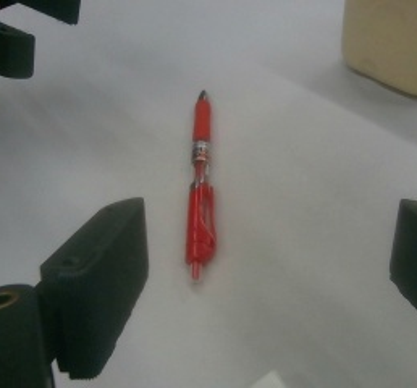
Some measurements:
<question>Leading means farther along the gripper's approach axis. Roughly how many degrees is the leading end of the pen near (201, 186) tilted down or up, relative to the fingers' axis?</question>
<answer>37° up.</answer>
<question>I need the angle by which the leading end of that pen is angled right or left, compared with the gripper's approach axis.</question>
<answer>4° left.</answer>
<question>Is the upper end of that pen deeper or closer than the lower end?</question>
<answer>Deeper.</answer>
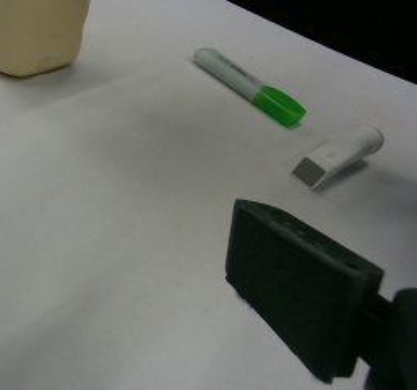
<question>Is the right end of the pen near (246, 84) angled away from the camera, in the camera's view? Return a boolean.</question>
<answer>False</answer>
